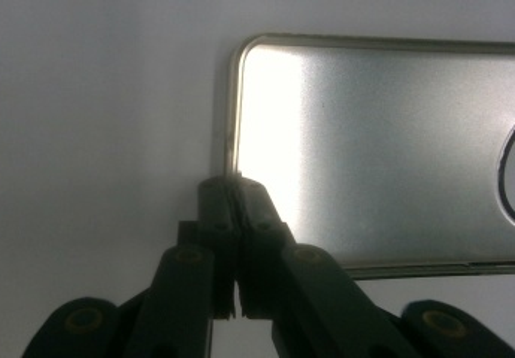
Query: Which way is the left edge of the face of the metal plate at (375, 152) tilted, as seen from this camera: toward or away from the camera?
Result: toward
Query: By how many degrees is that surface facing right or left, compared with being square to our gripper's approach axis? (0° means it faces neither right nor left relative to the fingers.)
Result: right by 6 deg
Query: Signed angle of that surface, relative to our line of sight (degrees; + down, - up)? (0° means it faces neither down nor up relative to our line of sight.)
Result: 13
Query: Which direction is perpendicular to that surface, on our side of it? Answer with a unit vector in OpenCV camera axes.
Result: (0.27, 0.25, -0.93)
